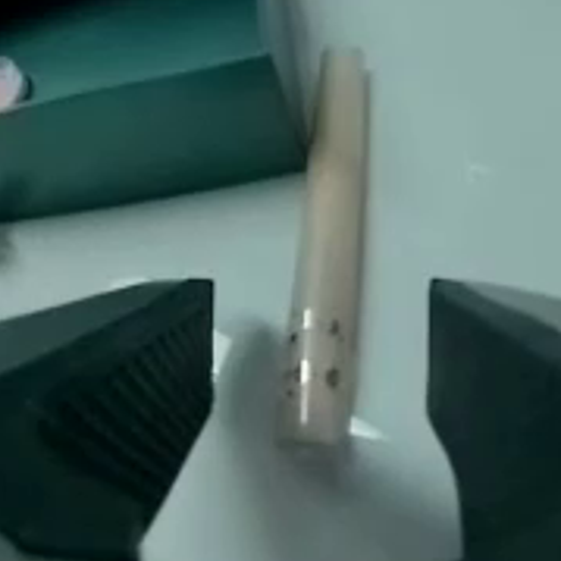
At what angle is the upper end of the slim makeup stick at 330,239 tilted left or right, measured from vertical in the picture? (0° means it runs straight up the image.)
4° right.
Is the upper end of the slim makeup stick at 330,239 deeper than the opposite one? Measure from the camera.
Yep.
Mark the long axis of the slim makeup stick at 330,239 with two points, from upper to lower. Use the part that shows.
344,48 and 313,447
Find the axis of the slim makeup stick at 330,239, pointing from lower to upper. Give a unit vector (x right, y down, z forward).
(0.12, -0.95, 0.28)
